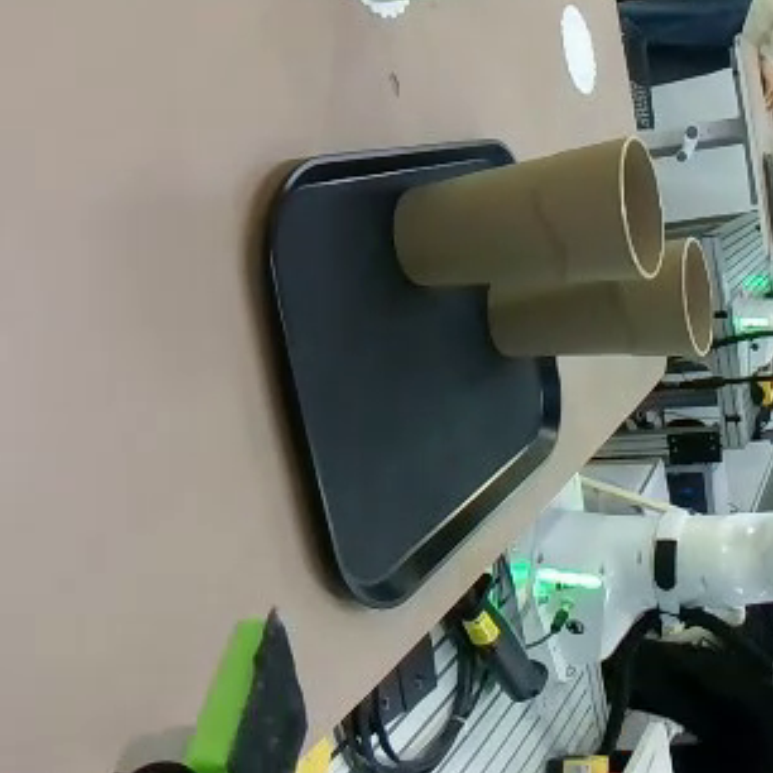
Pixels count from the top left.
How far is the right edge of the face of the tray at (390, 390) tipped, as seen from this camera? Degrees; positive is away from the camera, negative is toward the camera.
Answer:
57
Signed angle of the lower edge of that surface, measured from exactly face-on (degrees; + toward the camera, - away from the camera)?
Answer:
5
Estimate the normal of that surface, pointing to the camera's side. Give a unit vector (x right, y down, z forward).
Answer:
(0.84, -0.05, -0.55)
